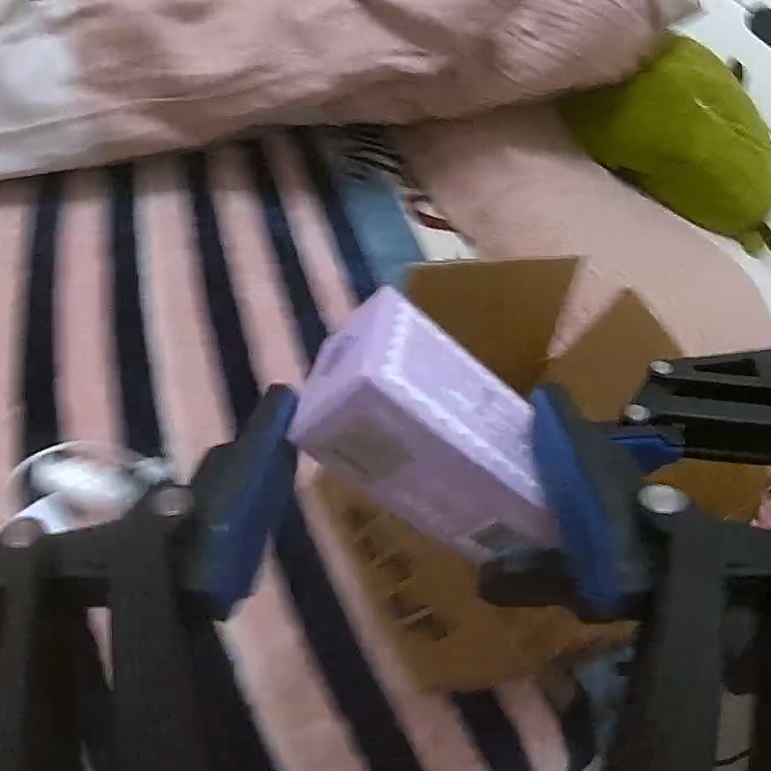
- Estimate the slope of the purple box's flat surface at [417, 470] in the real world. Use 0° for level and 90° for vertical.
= 80°
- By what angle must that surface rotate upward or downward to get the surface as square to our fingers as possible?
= turn it 10° up
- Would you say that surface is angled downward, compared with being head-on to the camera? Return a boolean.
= true
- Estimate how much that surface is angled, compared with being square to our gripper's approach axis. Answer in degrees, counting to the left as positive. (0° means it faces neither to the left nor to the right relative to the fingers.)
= 9
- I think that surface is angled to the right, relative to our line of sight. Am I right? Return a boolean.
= false
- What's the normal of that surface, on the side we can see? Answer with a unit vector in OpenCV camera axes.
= [-0.19, 0.62, -0.76]
